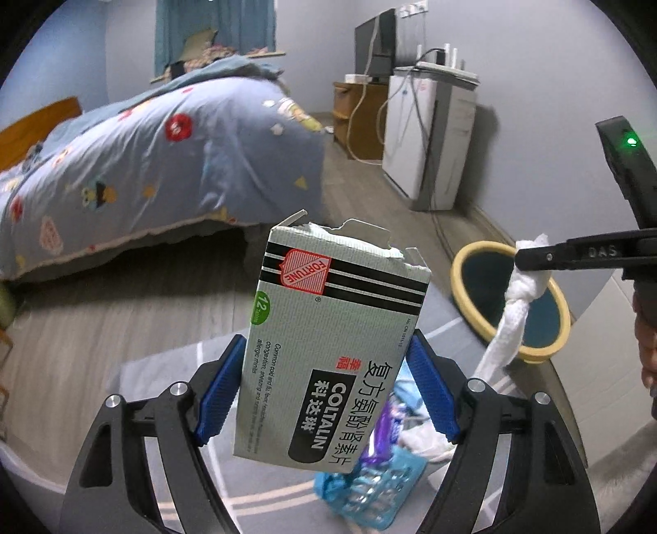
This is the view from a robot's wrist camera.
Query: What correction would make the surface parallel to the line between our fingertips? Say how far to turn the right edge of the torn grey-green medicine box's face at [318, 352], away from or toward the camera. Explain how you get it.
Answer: Normal (right, down, forward): (0.12, 0.14, -0.98)
Line between the fingertips: (1.00, 0.01, 0.01)
Result: turn it toward the camera by 6°
